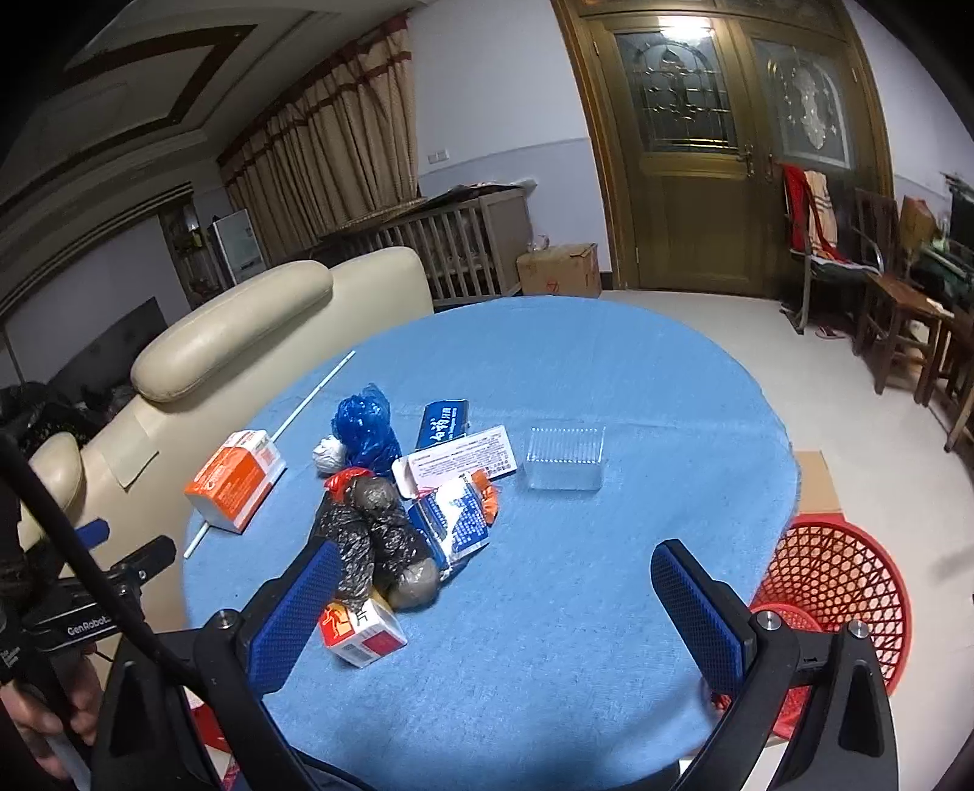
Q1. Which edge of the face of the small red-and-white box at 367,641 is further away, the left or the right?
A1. The right edge

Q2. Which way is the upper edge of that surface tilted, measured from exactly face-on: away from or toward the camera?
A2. Toward

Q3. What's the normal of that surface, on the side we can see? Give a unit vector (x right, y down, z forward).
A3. (0.46, 0.30, -0.83)

